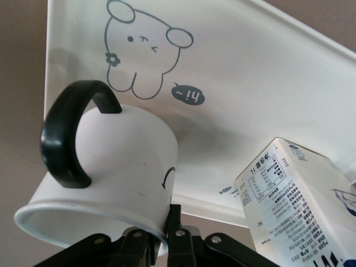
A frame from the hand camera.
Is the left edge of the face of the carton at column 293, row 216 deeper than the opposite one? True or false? True
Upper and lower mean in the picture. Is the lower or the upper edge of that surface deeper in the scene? Upper
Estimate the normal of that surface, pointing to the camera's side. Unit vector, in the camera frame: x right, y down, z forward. [-0.90, -0.30, -0.31]
